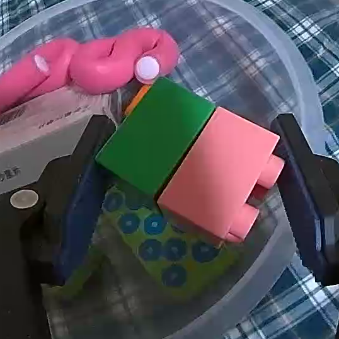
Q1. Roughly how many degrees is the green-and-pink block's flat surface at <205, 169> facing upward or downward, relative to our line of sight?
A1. 16° upward.

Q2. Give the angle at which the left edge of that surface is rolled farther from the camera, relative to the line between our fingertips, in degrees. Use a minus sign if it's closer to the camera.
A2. 3

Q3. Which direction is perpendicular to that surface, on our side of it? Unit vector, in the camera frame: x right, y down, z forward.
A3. [-0.10, -0.28, -0.96]

